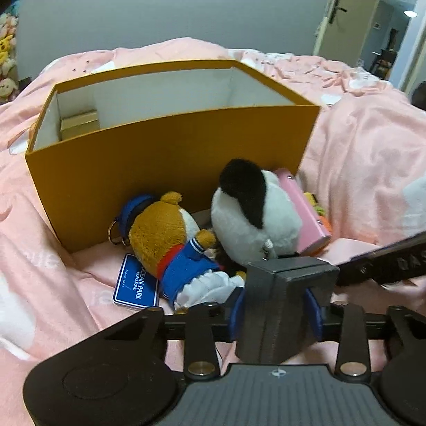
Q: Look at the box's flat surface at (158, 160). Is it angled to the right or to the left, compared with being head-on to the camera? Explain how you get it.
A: Normal (right, down, forward): (0.43, 0.63, -0.64)
Result: right
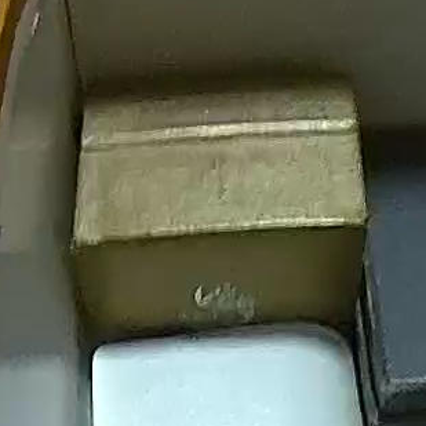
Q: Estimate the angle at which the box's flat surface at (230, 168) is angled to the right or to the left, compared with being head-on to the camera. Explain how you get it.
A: Normal (right, down, forward): (-0.02, -0.61, -0.80)
Result: 0 degrees
